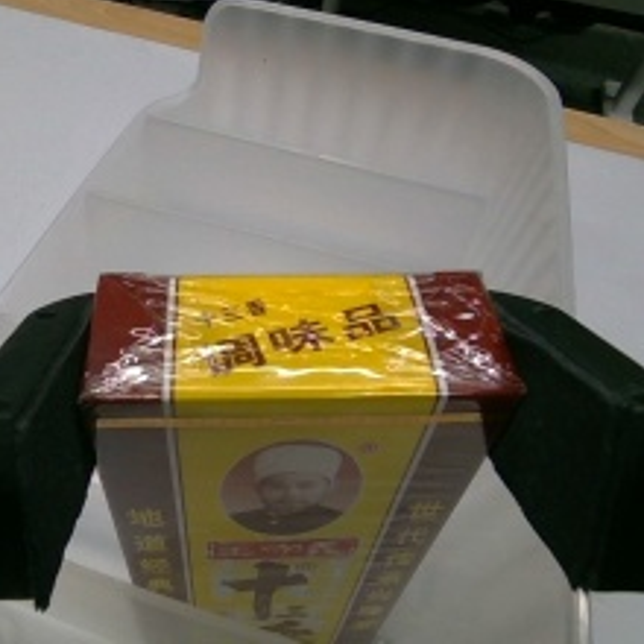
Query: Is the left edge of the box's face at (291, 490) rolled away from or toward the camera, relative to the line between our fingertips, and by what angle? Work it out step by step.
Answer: Normal (right, down, forward): (0.12, 0.70, -0.71)
Line between the fingertips: (0.99, 0.00, 0.14)
Result: 1° toward
